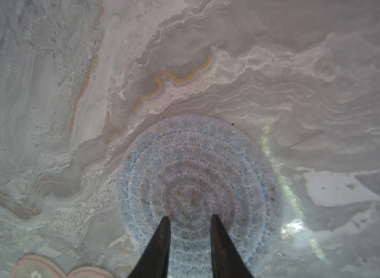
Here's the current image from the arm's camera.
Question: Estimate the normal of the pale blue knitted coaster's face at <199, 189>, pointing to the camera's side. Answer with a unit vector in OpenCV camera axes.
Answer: (-0.18, 0.14, -0.97)

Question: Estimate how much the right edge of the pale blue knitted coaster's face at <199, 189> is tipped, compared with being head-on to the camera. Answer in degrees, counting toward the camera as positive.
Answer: 8

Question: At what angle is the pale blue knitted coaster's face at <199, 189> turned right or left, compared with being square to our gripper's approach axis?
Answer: left by 11 degrees

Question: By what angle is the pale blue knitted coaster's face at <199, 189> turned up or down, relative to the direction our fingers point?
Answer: up by 19 degrees

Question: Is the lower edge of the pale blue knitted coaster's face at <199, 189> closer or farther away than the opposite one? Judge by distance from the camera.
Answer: farther away

